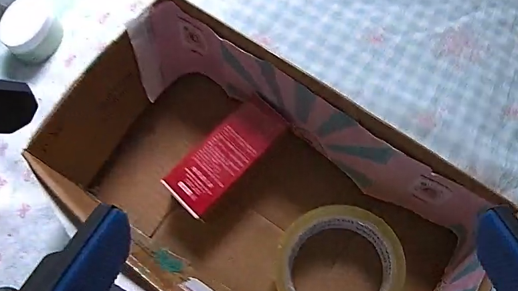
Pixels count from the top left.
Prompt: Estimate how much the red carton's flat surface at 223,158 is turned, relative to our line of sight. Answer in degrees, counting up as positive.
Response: 16

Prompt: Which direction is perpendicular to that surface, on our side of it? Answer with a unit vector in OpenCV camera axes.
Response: x=-0.04, y=-0.31, z=-0.95

